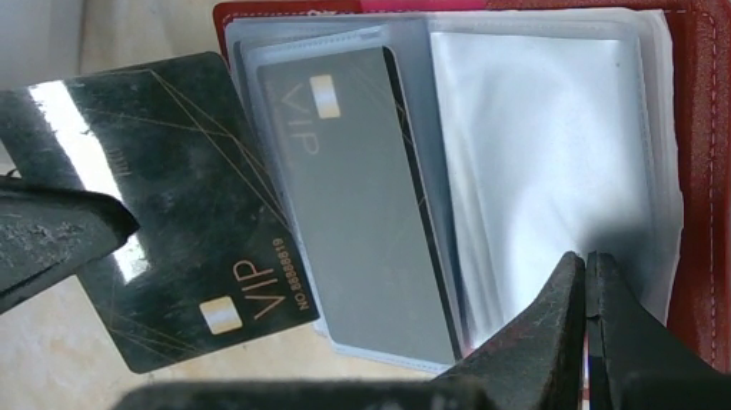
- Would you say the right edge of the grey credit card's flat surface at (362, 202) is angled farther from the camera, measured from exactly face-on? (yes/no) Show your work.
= Normal (right, down, forward): (-0.66, 0.32, -0.67)
Result: No
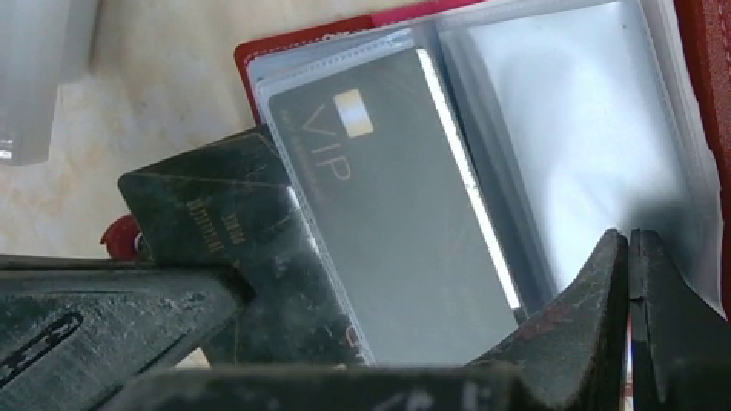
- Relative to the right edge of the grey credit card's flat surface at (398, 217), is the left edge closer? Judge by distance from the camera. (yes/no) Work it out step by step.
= Normal (right, down, forward): (-0.60, 0.34, -0.73)
Result: No
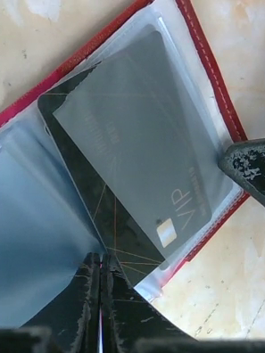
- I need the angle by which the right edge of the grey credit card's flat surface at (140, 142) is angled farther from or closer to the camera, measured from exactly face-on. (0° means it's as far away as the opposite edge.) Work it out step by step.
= Normal (right, down, forward): (0.54, 0.13, -0.83)
Result: 34 degrees farther
